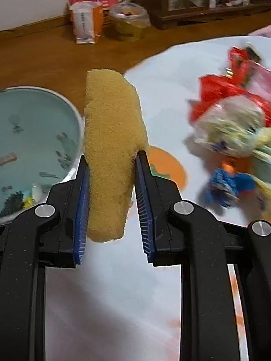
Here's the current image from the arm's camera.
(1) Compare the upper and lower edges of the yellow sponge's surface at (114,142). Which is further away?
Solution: Upper
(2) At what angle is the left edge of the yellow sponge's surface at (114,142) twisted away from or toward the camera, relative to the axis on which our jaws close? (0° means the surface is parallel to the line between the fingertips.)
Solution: Toward by 2 degrees
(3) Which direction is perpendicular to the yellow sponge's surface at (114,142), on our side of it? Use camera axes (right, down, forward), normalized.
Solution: (0.14, -0.21, -0.97)
